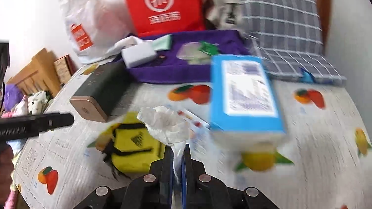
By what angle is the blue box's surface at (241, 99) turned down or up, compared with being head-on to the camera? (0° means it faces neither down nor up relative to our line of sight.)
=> up by 44 deg
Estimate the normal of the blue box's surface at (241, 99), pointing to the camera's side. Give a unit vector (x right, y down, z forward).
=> x=-0.16, y=-0.67, z=-0.73
